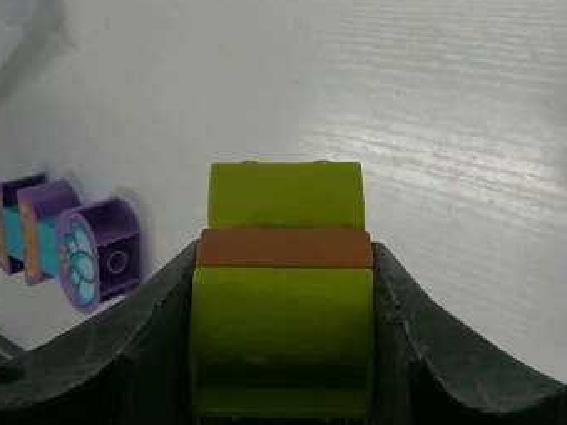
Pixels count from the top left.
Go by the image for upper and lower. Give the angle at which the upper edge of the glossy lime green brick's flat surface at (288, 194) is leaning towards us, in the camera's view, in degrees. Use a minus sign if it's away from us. -24
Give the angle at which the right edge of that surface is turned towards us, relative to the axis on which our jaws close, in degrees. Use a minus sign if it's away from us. -1
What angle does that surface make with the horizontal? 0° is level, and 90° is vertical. 52 deg
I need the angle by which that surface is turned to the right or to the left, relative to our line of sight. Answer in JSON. {"direction": "left", "degrees": 2}
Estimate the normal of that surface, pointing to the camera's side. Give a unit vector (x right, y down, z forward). (-0.03, -0.38, -0.92)
